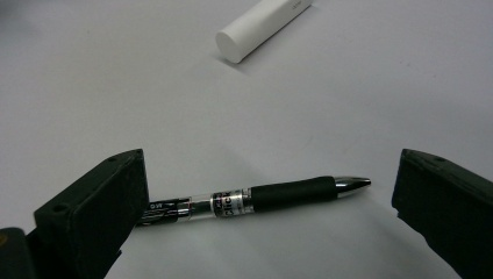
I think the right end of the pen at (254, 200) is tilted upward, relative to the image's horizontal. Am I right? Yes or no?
yes
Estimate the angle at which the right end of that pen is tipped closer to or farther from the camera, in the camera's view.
closer by 7 degrees
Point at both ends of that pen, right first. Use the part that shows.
(370, 181) and (137, 218)
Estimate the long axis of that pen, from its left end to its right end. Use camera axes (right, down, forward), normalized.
x=0.98, y=-0.18, z=-0.09
